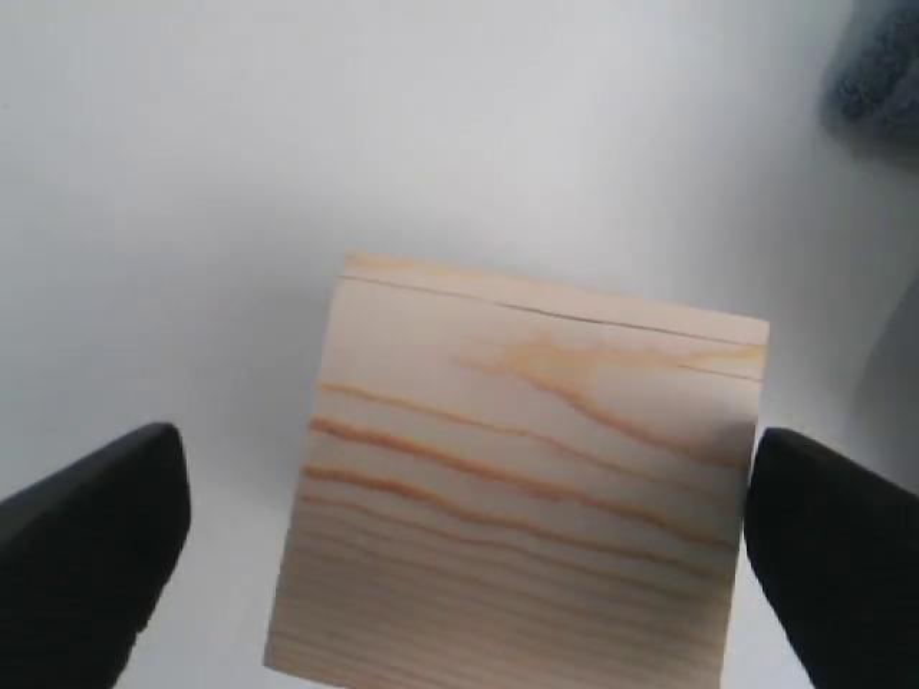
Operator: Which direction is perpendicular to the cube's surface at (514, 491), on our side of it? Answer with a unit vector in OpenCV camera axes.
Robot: x=-0.13, y=-0.03, z=-0.99
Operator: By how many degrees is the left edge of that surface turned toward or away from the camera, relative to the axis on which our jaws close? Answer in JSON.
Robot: {"direction": "away", "degrees": 8}
